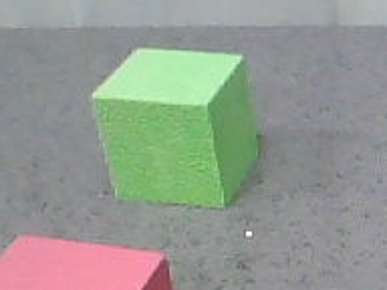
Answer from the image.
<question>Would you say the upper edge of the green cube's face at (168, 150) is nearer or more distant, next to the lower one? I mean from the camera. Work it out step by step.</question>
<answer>Normal (right, down, forward): [-0.33, 0.48, -0.81]
Result: Nearer</answer>
